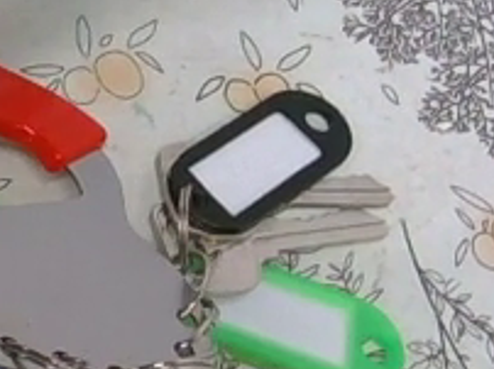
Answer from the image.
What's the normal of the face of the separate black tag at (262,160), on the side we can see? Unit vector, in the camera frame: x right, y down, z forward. (0.38, -0.39, -0.84)
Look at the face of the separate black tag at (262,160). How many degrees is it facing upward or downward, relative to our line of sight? 27° up
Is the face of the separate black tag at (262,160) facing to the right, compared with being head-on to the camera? yes
